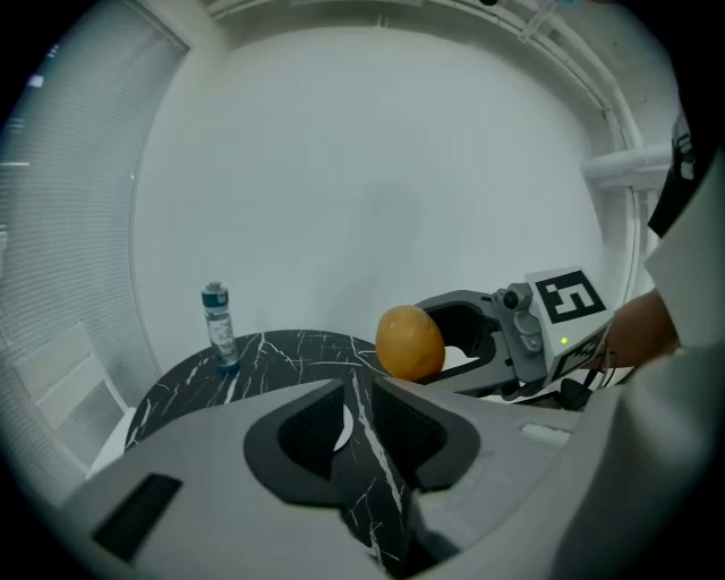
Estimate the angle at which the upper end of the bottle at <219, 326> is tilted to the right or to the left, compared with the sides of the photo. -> Left by 11 degrees
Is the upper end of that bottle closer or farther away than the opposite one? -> Closer
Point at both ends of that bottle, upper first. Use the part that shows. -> <213, 281> and <230, 370>
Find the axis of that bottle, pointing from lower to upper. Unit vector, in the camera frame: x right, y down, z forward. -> (0.11, -0.96, -0.24)
